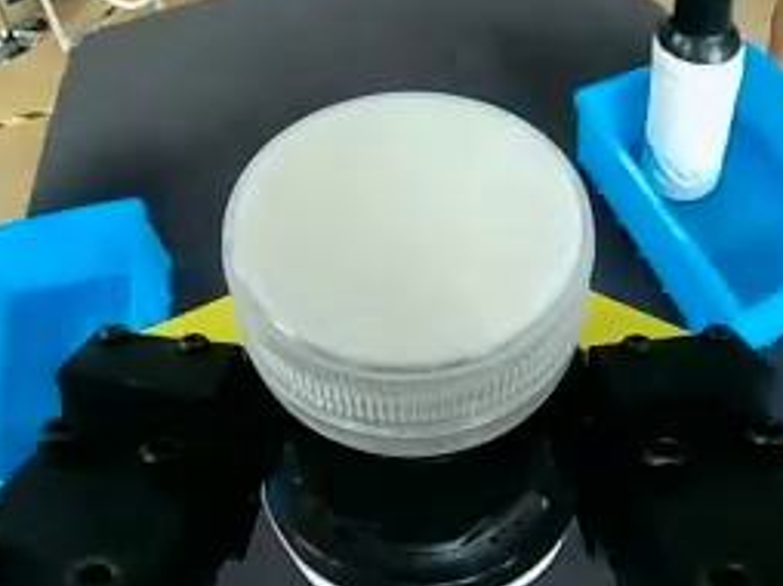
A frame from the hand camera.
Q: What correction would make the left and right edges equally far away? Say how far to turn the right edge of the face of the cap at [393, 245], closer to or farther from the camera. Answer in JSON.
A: {"turn": "farther", "degrees": 4}
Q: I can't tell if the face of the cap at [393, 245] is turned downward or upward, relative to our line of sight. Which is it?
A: Up
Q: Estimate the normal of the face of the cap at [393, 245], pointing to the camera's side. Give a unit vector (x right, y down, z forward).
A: [-0.06, -0.43, -0.90]
